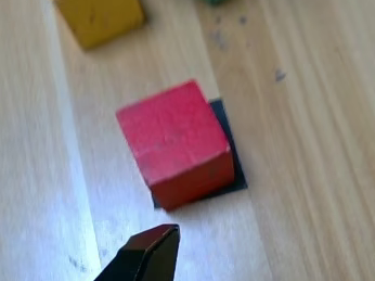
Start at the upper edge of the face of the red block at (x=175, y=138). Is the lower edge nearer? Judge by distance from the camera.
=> Yes
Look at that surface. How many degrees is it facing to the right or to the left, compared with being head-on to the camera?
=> To the left by 10 deg
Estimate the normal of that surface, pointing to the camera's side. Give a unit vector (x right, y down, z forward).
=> x=-0.13, y=-0.48, z=-0.87
